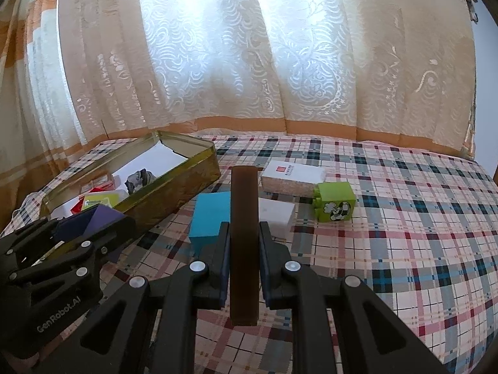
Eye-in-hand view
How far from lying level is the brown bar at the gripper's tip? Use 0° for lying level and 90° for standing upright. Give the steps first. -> Ends: lower (x=245, y=325); upper (x=244, y=165)
Axis, upper to lower (right, down, forward): x=0.01, y=0.94, z=-0.34
Up: x=-0.10, y=-0.80, z=-0.60
Result: 33 deg
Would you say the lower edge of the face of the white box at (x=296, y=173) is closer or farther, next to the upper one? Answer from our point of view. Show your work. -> Normal (right, down, forward): x=-0.12, y=-0.77, z=-0.63
Result: closer
